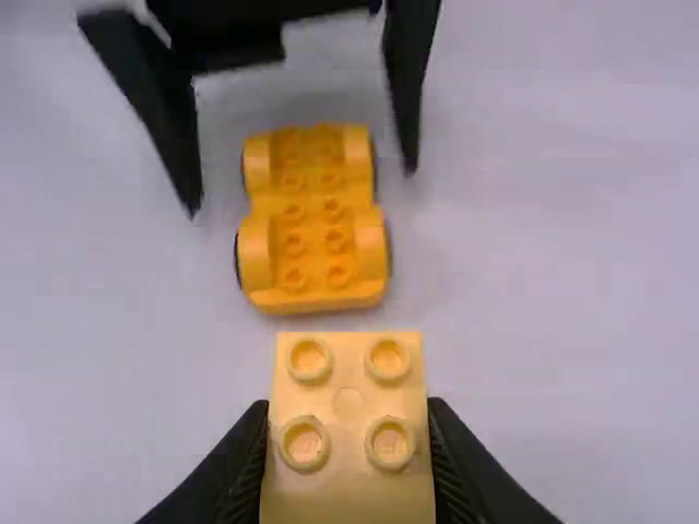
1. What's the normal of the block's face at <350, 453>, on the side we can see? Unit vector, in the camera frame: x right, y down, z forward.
[-0.02, -0.51, -0.86]
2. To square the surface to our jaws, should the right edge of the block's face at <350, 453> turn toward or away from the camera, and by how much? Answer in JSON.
{"turn": "none", "degrees": 0}
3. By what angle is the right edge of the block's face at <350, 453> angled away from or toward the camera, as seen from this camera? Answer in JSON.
{"direction": "toward", "degrees": 1}
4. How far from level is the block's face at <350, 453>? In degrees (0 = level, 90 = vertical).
2 degrees
